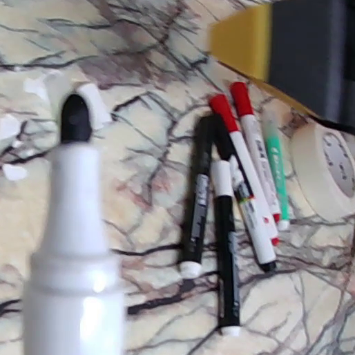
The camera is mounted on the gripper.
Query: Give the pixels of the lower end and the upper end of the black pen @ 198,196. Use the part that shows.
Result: 188,279 and 205,113
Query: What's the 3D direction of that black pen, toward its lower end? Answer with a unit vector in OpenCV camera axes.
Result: x=-0.11, y=0.83, z=-0.55
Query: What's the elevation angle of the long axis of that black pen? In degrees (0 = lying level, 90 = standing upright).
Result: 0°.
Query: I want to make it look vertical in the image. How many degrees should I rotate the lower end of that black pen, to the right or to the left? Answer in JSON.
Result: {"turn": "right", "degrees": 6}
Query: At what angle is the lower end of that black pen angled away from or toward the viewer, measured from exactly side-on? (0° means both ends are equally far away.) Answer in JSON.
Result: {"direction": "toward", "degrees": 33}
